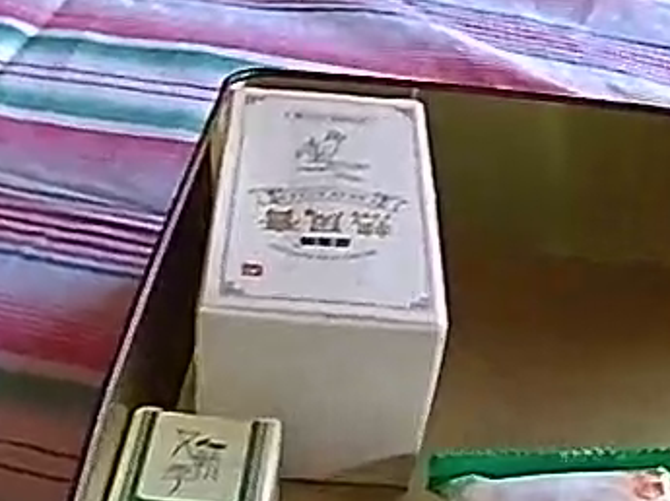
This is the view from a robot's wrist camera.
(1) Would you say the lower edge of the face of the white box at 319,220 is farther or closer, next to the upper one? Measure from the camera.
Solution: closer
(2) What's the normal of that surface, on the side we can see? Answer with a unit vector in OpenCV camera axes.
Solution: (0.08, -0.81, -0.58)
